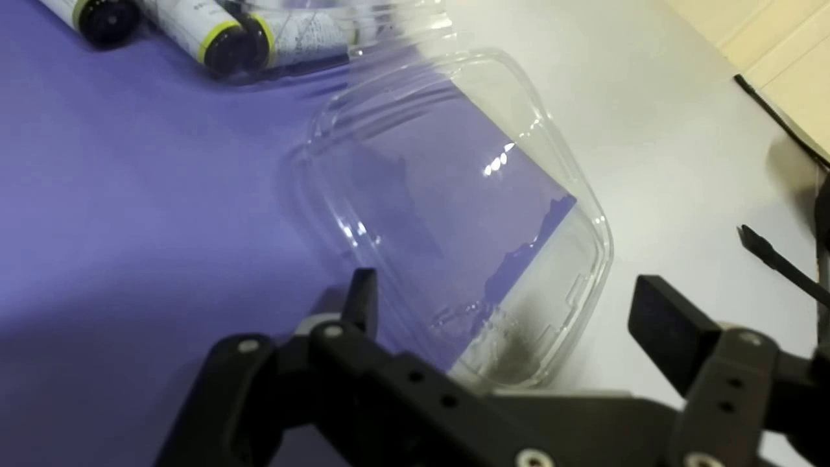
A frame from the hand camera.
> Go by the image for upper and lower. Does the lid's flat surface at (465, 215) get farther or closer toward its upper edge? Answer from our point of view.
farther
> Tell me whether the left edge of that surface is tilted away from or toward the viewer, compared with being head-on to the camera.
toward the viewer
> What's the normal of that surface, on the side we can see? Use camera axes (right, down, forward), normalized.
x=0.47, y=-0.55, z=-0.69
